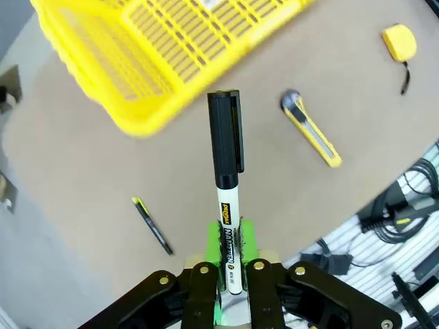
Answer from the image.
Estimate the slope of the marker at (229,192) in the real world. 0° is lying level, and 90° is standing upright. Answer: 4 degrees.
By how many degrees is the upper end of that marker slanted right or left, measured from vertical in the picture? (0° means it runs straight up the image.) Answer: Left by 3 degrees.
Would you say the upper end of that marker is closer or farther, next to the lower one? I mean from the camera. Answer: Closer.
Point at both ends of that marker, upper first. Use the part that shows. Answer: (223,90) and (233,294)
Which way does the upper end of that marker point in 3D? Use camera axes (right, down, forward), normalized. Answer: [-0.06, -0.95, -0.31]
